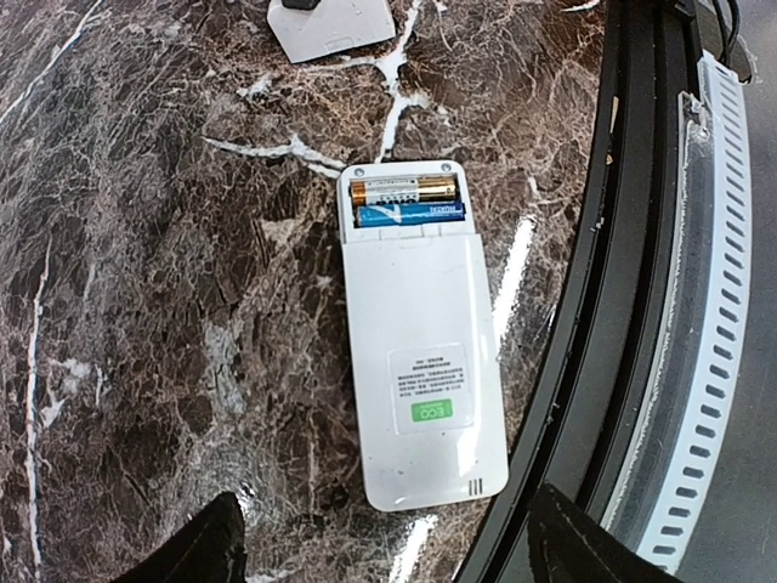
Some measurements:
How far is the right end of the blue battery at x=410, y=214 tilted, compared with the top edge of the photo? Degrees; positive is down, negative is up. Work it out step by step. Ends: right x=464, y=210; left x=355, y=218
Result: -4
